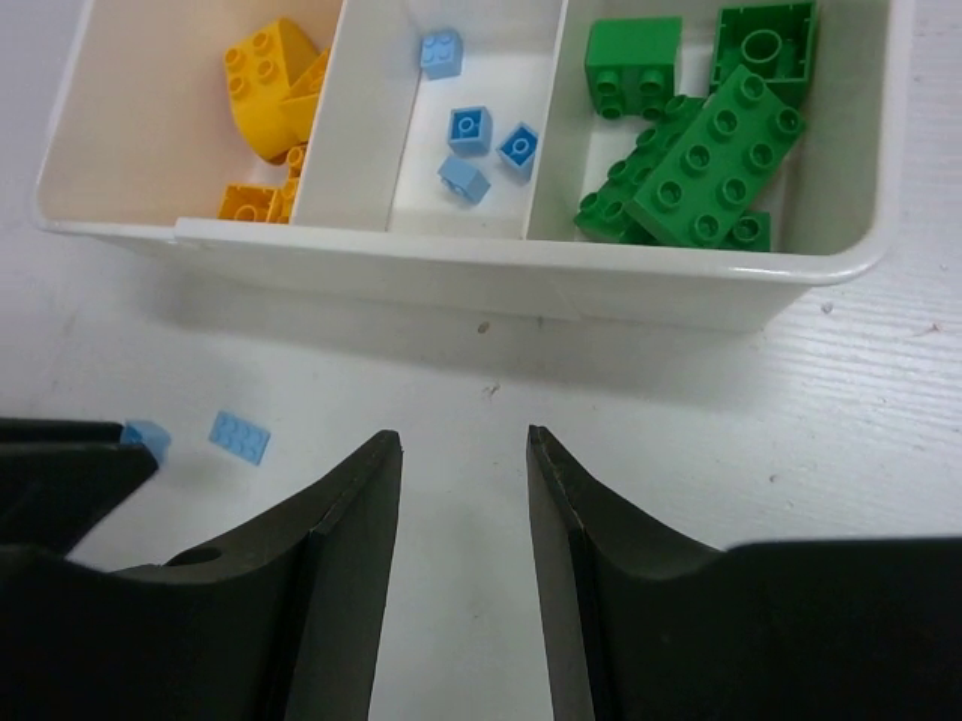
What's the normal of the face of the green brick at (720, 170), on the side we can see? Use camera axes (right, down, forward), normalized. (0.12, -0.06, -0.99)
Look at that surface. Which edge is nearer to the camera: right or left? Left.
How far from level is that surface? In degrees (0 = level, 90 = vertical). 27°.
